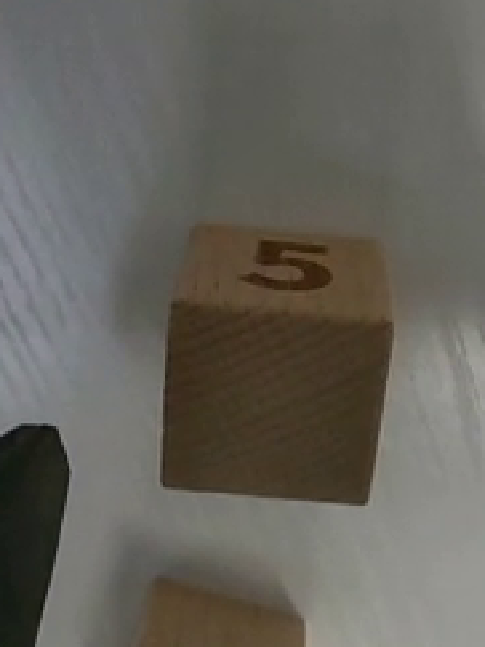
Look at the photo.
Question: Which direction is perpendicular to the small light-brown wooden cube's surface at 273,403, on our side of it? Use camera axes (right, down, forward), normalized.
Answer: [-0.07, 0.38, -0.92]

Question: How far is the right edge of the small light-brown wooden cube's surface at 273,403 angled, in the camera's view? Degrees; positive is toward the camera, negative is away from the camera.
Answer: 3

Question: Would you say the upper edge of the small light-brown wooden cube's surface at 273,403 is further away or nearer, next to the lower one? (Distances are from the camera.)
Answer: nearer

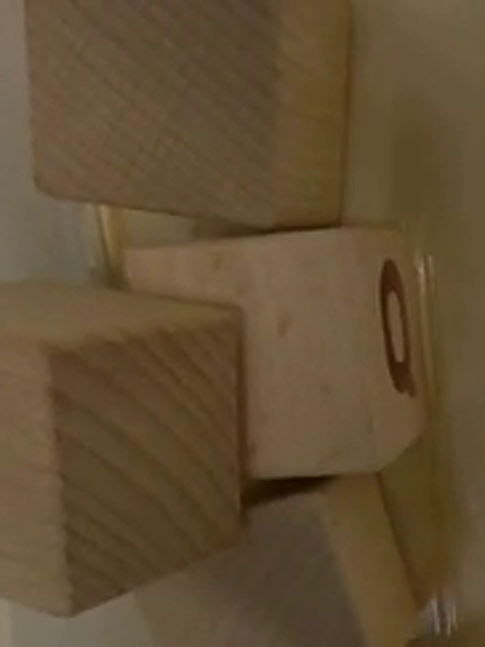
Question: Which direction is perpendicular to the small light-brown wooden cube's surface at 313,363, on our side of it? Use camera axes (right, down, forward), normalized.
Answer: [-0.04, 0.03, -1.00]

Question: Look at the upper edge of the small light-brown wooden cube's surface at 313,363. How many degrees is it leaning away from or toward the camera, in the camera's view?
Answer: 3° toward the camera

